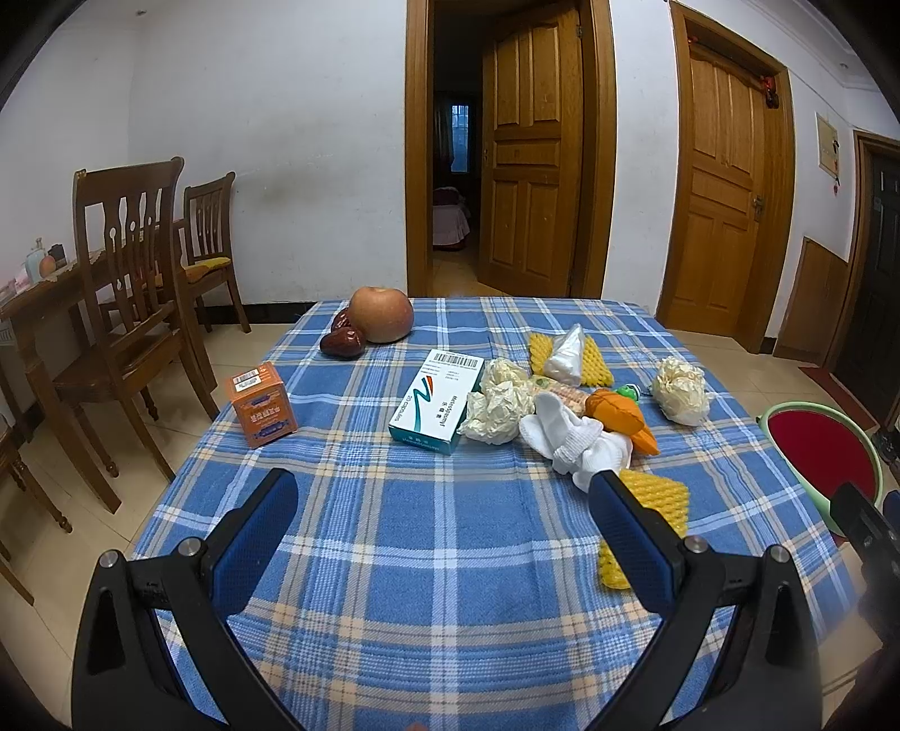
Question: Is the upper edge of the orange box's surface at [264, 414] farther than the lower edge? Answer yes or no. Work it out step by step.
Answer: Normal (right, down, forward): (0.64, 0.33, -0.69)
Result: no

